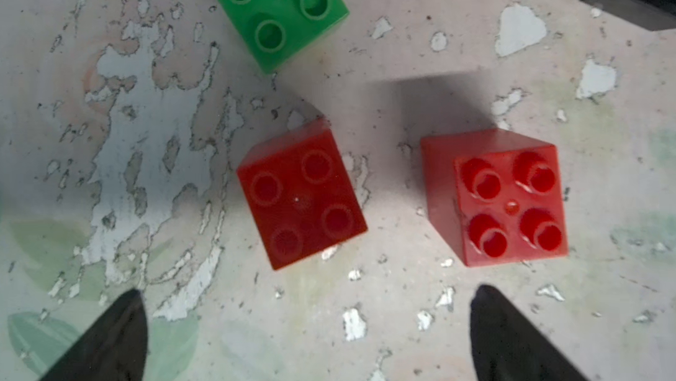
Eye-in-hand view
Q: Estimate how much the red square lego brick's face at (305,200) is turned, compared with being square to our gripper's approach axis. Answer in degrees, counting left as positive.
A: -3
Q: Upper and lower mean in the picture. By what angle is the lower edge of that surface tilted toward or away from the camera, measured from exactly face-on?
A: 18 degrees away
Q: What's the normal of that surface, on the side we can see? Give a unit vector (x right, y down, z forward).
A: (0.11, 0.29, -0.95)
